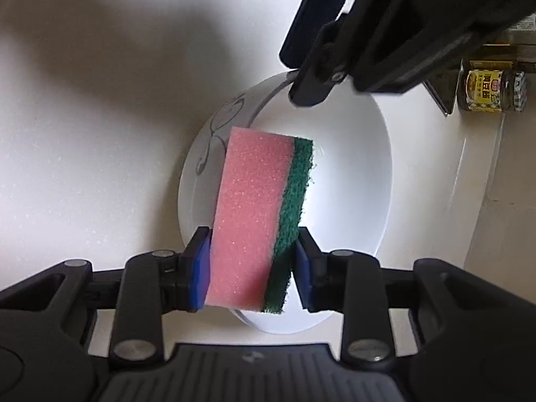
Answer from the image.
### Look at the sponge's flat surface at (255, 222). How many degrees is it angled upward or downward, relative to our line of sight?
down by 6°

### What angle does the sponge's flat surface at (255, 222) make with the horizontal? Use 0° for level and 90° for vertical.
42°

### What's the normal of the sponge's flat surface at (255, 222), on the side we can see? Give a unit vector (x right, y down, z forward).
[0.02, 0.05, -1.00]

